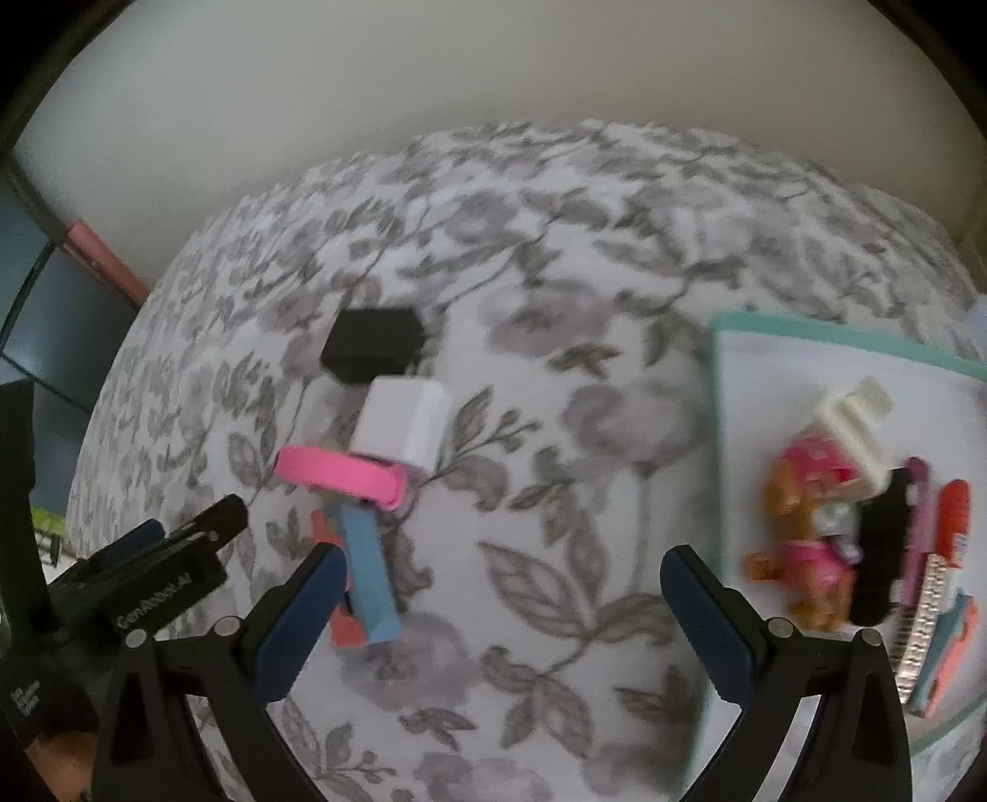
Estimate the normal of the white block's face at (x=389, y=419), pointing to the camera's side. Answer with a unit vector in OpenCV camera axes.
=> (-0.23, -0.45, -0.86)
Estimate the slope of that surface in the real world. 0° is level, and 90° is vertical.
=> 2 degrees
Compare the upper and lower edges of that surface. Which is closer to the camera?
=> lower
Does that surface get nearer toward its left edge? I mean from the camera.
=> no
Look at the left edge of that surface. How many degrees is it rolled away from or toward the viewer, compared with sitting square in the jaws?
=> away by 12 degrees
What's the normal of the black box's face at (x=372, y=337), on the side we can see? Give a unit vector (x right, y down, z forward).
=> (-0.13, -0.42, -0.90)
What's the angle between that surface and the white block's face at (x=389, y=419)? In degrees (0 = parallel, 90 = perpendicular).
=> 6 degrees
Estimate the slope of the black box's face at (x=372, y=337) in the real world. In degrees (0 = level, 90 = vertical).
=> 7 degrees
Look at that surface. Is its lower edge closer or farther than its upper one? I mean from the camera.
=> closer
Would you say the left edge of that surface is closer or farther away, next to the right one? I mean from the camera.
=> farther away
